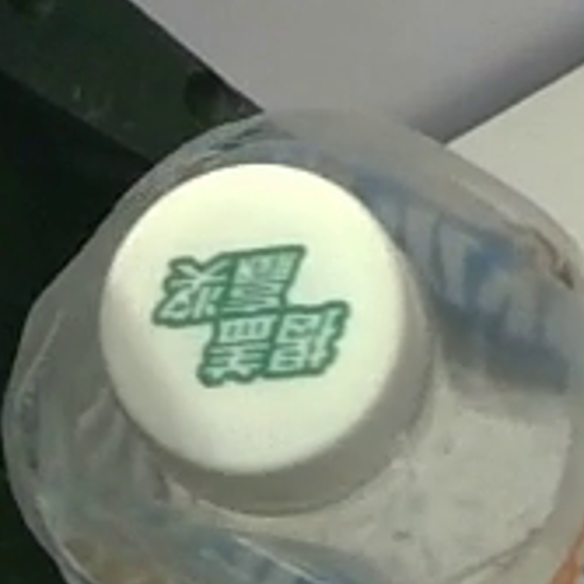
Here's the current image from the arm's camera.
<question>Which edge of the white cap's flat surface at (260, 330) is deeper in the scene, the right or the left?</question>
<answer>left</answer>
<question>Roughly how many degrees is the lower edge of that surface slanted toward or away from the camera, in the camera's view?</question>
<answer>toward by 3 deg</answer>
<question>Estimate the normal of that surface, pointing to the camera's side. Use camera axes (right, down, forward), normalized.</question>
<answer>x=-0.12, y=-0.07, z=-0.99</answer>
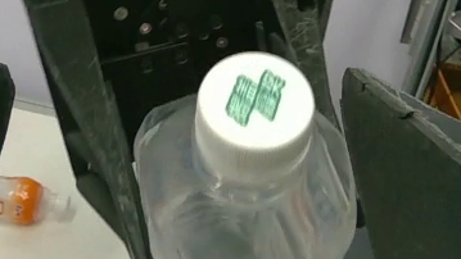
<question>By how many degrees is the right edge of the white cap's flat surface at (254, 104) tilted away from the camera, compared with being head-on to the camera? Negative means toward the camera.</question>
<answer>3</answer>
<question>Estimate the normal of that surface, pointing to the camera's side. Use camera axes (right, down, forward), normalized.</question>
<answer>x=0.01, y=-0.43, z=-0.90</answer>
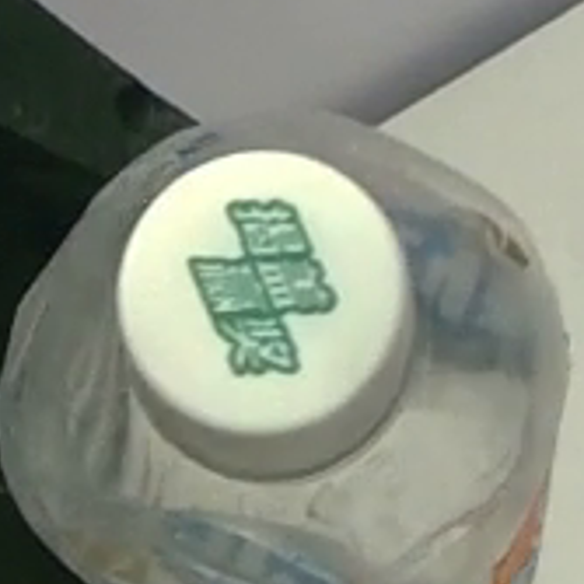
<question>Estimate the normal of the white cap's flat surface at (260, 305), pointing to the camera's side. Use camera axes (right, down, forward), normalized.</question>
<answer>x=0.01, y=-0.21, z=-0.98</answer>
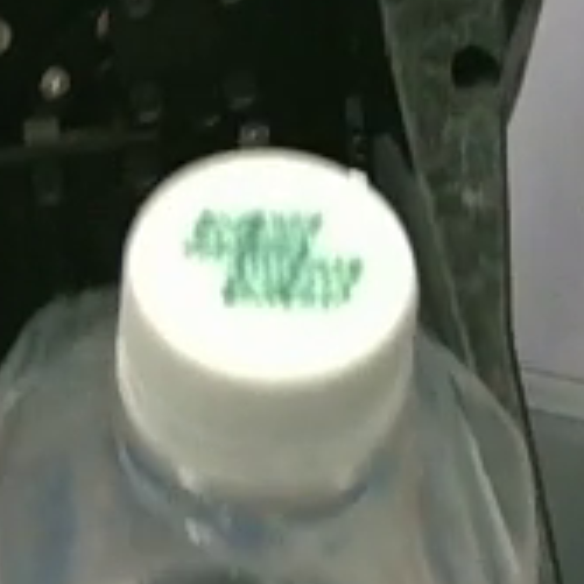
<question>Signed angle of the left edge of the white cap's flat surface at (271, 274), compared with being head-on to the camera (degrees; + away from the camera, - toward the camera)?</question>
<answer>-1</answer>
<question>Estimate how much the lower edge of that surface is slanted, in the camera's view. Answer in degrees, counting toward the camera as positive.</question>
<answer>41</answer>
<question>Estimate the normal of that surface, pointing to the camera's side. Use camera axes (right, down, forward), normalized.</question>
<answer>x=0.02, y=-0.65, z=-0.76</answer>
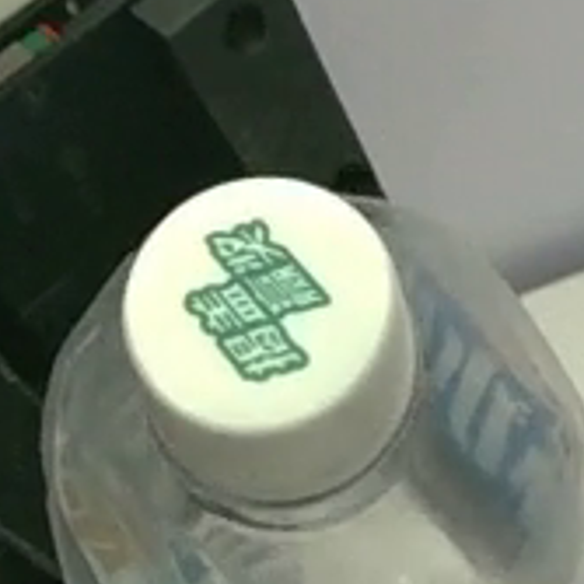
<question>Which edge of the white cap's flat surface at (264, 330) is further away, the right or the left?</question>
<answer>left</answer>
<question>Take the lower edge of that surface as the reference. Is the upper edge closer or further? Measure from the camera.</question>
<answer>further</answer>
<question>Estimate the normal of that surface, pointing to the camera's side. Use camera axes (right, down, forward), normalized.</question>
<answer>x=-0.17, y=-0.30, z=-0.94</answer>
